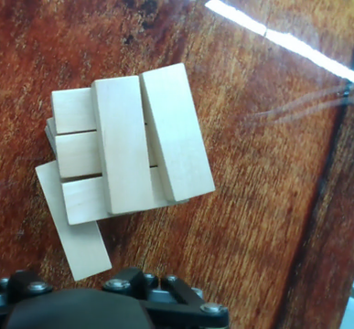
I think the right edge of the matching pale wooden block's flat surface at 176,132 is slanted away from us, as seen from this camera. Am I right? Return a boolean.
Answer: True
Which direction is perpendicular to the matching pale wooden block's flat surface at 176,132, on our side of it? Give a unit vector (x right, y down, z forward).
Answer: (0.35, 0.01, -0.94)
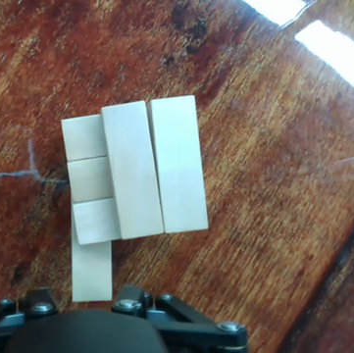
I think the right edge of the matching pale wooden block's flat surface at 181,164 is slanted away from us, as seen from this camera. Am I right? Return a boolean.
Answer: True
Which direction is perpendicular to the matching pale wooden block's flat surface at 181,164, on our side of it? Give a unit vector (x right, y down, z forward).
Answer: (0.21, 0.03, -0.98)
